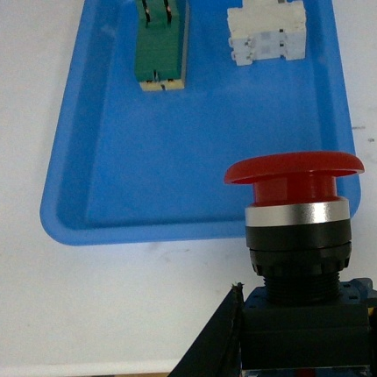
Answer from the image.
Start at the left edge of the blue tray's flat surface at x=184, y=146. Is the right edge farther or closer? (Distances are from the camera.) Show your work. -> Normal (right, down, forward): (-0.24, -0.42, -0.88)
Result: Closer.
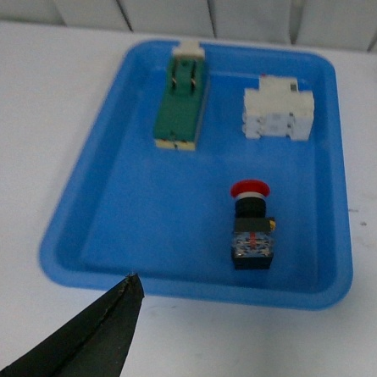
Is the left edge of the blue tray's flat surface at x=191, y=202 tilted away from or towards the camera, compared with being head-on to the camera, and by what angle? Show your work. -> Normal (right, down, forward): (-0.10, -0.57, -0.81)
Result: Away by 7 degrees.
